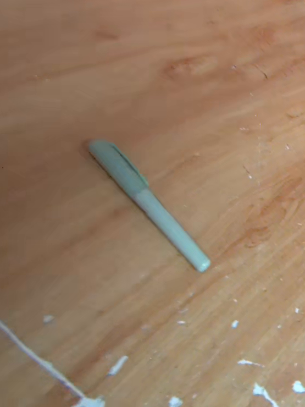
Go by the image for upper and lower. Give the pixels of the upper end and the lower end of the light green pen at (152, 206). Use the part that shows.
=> (95, 138) and (205, 270)
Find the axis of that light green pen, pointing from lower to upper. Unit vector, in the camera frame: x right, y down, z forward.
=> (-0.58, -0.74, 0.33)
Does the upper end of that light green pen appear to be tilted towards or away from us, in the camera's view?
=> Away.
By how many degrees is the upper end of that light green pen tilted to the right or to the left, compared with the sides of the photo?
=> Left by 40°.
